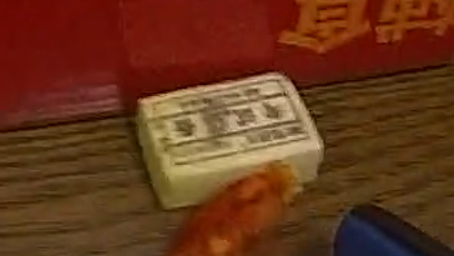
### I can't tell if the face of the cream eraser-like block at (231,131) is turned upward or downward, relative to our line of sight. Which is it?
Up

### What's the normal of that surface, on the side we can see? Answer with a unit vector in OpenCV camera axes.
[0.08, -0.66, -0.75]

